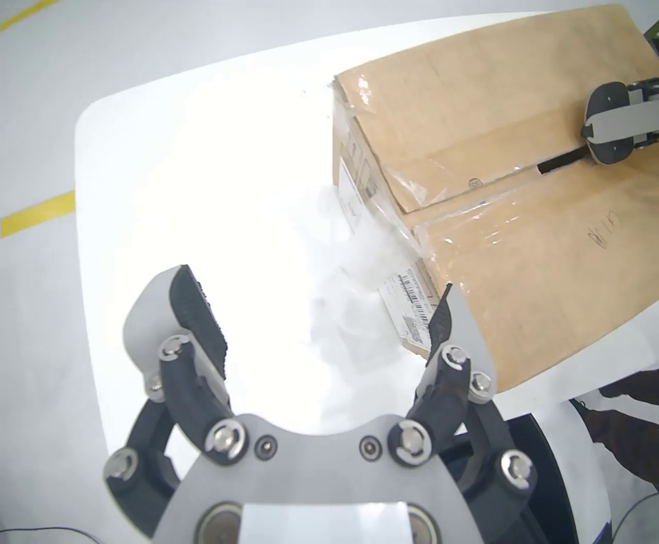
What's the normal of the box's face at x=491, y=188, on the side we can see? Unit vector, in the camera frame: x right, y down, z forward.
[0.04, -0.10, -0.99]

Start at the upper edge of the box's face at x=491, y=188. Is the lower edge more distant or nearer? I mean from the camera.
Nearer.

